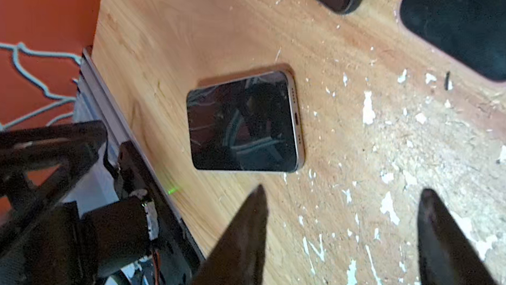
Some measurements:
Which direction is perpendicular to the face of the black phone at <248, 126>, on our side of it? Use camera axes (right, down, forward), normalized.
(-0.78, 0.22, -0.58)
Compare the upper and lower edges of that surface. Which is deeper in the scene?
lower
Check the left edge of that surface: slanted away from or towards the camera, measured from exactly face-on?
away
